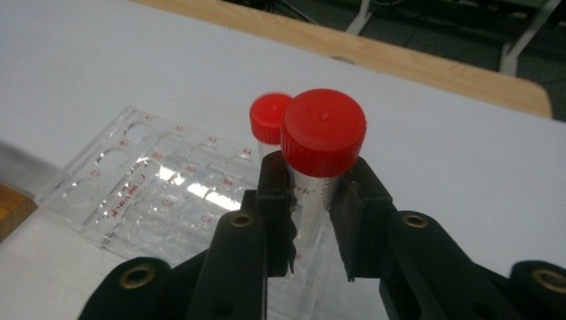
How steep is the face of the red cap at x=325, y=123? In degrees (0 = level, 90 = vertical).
8 degrees
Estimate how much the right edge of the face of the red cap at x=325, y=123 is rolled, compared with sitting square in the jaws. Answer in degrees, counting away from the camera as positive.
0
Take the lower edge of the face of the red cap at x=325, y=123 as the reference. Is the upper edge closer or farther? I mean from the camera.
farther
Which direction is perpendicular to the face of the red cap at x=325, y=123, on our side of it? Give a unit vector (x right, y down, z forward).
x=0.02, y=-0.48, z=-0.88
